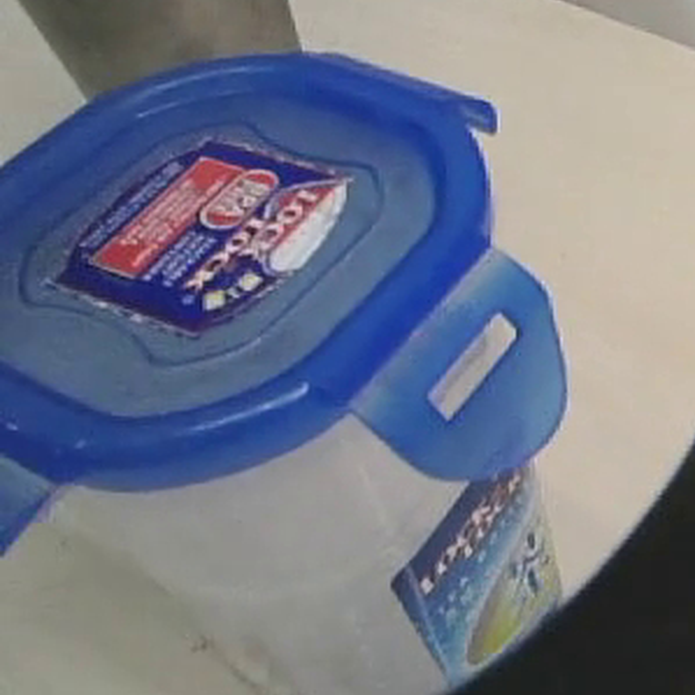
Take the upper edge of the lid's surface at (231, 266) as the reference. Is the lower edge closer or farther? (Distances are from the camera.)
closer
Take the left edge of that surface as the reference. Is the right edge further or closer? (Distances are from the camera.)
closer
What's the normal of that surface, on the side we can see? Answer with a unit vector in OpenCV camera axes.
x=-0.25, y=-0.65, z=-0.72
